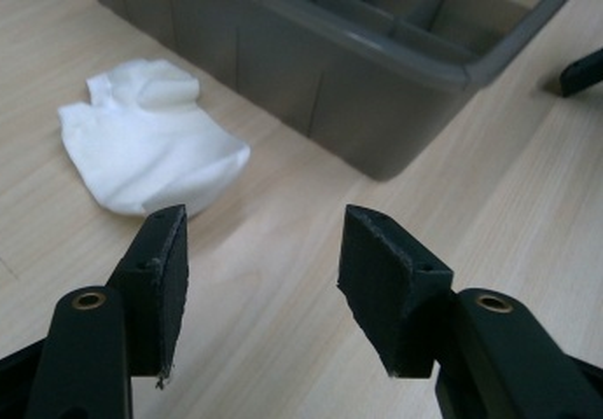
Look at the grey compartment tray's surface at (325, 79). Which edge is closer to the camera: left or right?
The right edge.
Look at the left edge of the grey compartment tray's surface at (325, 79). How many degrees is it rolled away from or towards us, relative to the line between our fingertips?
43 degrees away from us.
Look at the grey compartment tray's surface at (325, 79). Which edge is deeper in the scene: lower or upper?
The lower edge.
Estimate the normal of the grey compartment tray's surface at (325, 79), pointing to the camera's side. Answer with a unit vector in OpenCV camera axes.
[-0.60, 0.65, -0.46]
